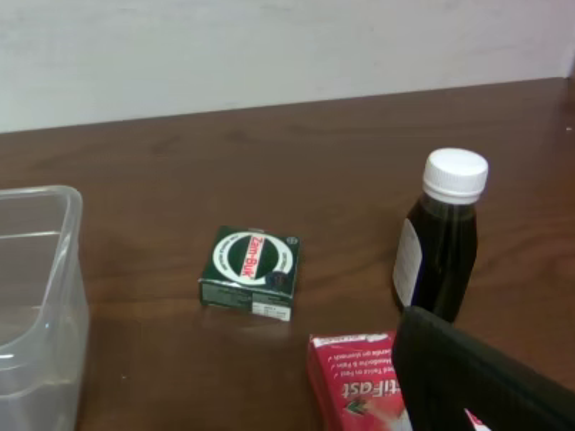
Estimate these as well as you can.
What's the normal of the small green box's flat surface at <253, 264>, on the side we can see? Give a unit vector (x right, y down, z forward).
(0.08, -0.76, -0.65)

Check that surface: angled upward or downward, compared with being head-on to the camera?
up

